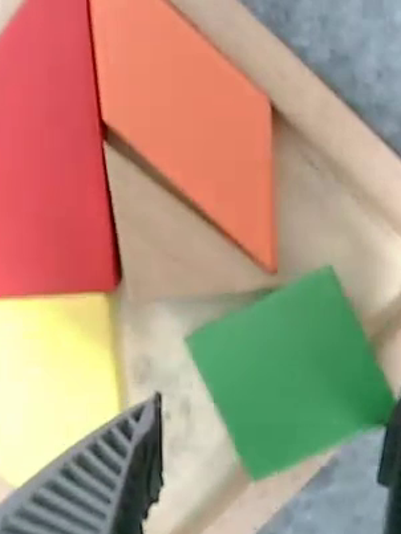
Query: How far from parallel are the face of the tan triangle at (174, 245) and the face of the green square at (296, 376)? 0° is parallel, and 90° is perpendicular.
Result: 10 degrees
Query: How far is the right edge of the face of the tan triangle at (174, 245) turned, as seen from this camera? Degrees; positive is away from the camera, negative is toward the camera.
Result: -4
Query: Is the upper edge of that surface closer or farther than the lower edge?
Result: Closer
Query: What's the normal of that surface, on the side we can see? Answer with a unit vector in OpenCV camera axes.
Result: x=-0.04, y=0.25, z=-0.97
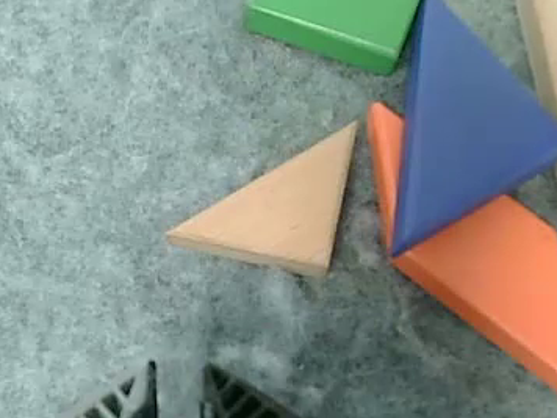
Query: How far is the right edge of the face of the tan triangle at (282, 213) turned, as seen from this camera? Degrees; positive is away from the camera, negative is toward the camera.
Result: -1
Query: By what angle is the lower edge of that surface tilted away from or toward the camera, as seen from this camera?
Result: Toward by 24 degrees
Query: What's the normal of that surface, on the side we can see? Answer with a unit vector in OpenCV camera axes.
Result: x=-0.03, y=-0.42, z=-0.91
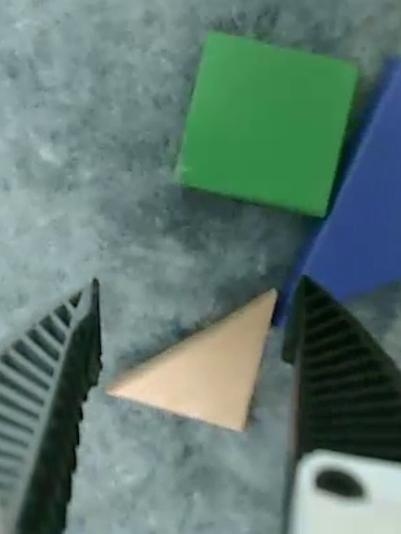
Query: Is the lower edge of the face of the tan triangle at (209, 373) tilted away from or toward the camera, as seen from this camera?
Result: Away
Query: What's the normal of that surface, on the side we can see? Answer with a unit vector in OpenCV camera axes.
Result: x=-0.07, y=0.10, z=-0.99
